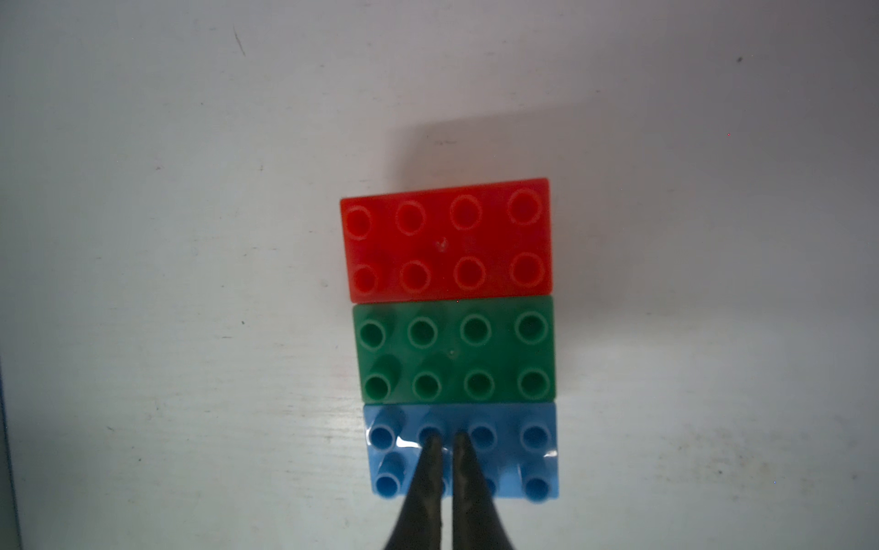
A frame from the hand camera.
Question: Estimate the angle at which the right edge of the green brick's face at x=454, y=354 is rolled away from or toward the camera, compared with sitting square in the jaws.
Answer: 7° toward

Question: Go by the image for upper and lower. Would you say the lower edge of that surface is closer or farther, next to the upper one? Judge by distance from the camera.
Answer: farther

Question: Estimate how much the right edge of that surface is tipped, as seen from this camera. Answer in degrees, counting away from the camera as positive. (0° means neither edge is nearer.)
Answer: -5

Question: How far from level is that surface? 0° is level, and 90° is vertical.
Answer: 1°

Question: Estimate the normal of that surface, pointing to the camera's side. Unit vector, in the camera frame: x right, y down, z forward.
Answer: x=-0.13, y=0.15, z=-0.98

